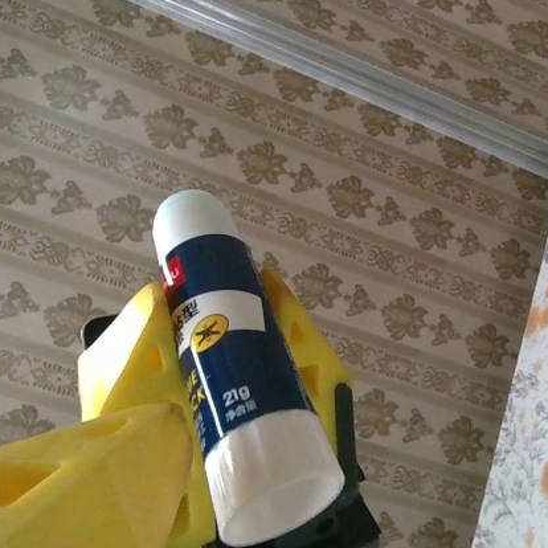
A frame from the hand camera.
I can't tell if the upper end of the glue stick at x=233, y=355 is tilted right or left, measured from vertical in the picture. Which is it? left
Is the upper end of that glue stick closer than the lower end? no
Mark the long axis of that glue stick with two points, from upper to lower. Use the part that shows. x=182, y=191 and x=289, y=531
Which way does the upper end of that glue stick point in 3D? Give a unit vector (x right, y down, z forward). [-0.29, -0.69, 0.66]
